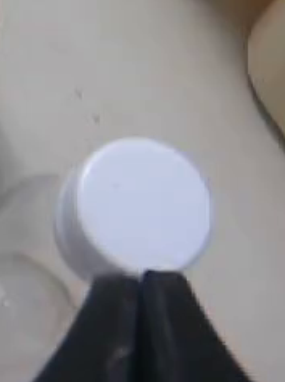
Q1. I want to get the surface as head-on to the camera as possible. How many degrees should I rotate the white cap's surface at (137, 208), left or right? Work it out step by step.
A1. Normal (right, down, forward): x=0.38, y=-0.40, z=-0.84
Result: Turn it 24 degrees left.

